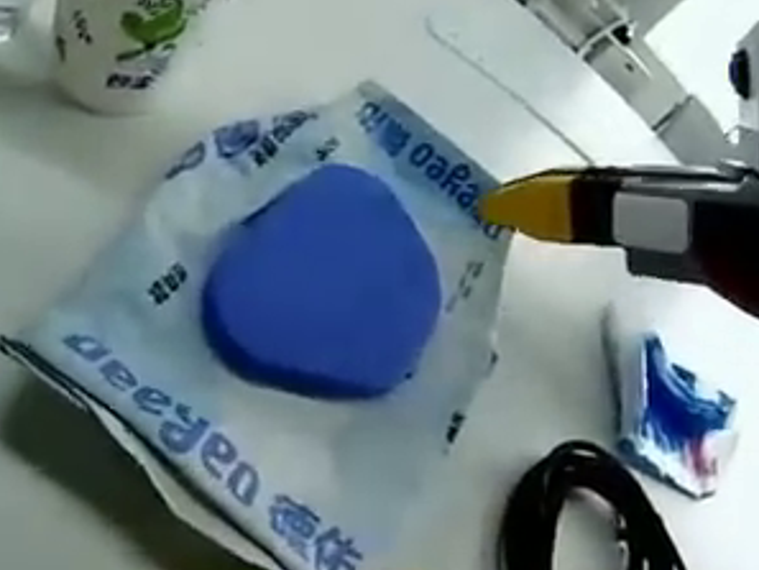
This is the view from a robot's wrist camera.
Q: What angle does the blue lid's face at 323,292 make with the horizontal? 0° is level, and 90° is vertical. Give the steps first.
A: Normal (right, down, forward): [0.58, -0.53, -0.62]
Up: [0.58, -0.53, -0.63]
Result: 0 degrees.
